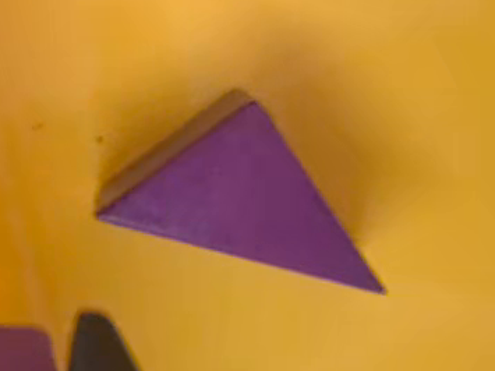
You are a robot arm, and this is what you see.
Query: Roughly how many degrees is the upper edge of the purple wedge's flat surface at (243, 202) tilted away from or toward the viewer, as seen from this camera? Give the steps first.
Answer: Normal (right, down, forward): x=0.13, y=0.14, z=-0.98
Result: toward by 9°
